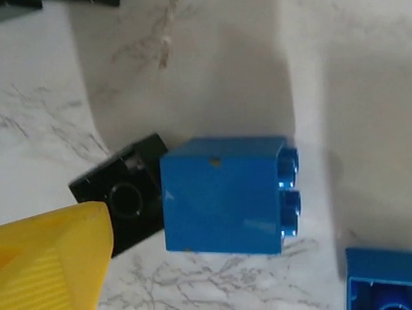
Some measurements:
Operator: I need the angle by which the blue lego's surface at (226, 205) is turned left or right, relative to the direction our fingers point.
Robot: left by 9 deg
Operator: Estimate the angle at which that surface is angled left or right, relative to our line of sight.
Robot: left by 15 deg
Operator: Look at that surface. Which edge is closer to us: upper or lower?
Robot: upper
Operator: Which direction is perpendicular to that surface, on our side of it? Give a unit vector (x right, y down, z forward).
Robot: [-0.29, 0.26, -0.92]
